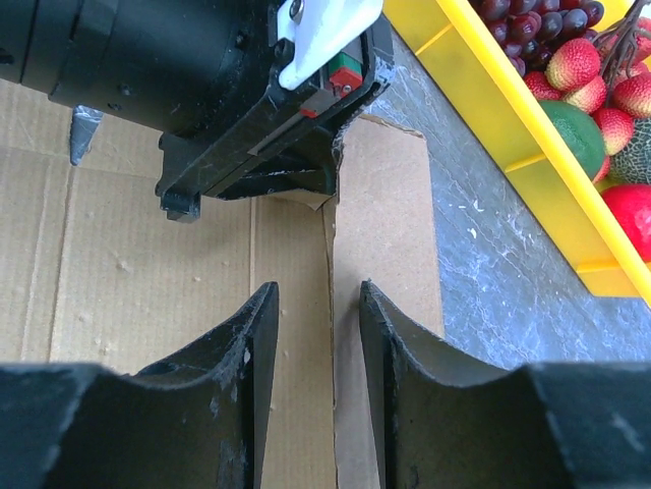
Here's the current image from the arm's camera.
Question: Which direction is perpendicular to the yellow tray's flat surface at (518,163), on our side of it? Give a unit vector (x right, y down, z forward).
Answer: (-0.65, 0.71, -0.27)

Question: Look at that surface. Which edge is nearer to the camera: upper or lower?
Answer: Upper.

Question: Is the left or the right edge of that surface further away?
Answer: Left.

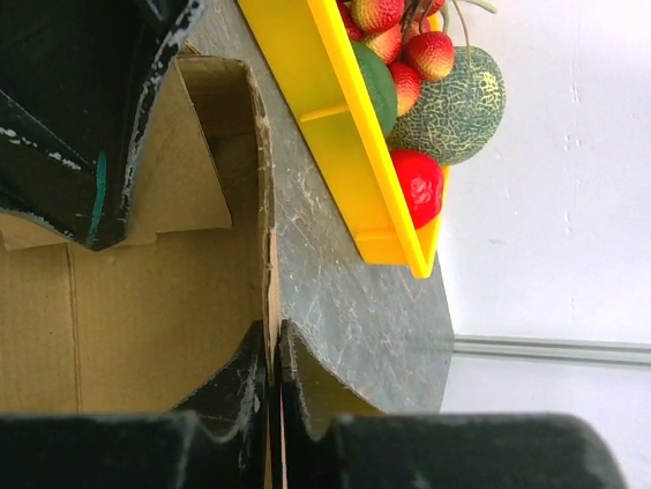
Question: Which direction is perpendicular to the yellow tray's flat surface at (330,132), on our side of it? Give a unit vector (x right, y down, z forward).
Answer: (-0.44, 0.74, -0.52)

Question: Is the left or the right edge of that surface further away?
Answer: Left.

